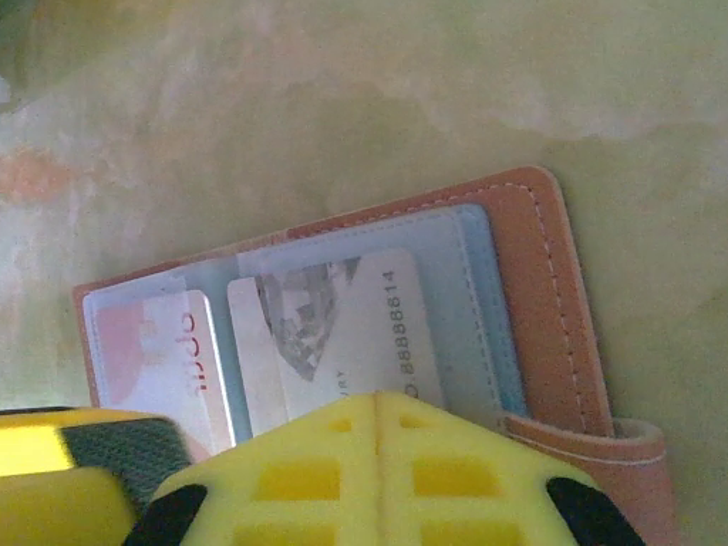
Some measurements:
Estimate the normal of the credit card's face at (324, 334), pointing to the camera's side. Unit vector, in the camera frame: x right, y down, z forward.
x=-0.62, y=0.11, z=-0.78
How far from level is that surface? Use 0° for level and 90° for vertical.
2 degrees
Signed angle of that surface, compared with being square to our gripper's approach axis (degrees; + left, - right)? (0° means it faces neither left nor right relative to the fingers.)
40
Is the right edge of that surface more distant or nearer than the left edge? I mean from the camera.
nearer
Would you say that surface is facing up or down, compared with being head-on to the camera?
down
